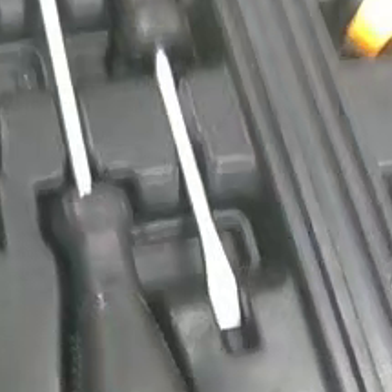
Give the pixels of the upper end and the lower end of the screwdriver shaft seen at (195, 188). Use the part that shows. (156, 48) and (234, 328)
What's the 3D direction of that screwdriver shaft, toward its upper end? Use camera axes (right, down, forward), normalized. (-0.25, -0.91, 0.32)
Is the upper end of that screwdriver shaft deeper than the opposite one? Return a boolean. true
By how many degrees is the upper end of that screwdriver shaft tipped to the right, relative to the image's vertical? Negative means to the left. -16
